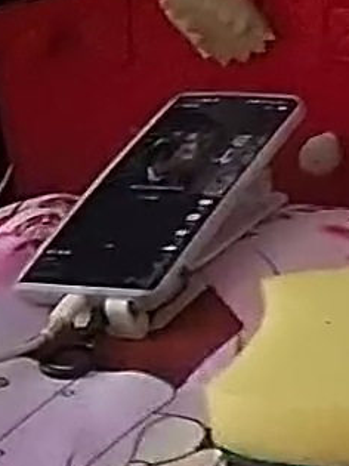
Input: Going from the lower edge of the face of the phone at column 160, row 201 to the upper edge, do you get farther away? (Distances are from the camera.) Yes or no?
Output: yes
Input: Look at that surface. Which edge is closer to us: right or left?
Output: the right edge
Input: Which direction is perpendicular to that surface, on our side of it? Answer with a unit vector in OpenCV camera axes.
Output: x=-0.25, y=-0.77, z=-0.59
